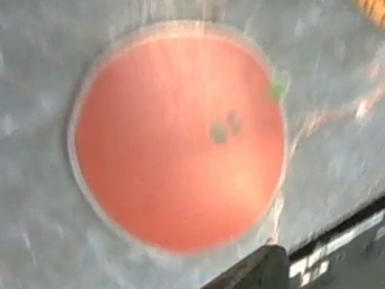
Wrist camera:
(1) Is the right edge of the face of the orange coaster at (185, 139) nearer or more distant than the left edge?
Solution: more distant
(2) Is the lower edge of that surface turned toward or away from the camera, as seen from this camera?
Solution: away from the camera
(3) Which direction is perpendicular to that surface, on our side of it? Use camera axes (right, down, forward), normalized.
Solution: (0.32, 0.23, -0.92)
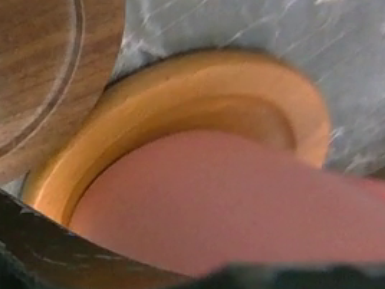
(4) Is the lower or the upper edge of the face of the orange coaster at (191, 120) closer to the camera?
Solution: the upper edge
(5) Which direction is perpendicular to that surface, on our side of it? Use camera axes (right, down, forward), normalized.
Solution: (0.53, 0.58, -0.62)
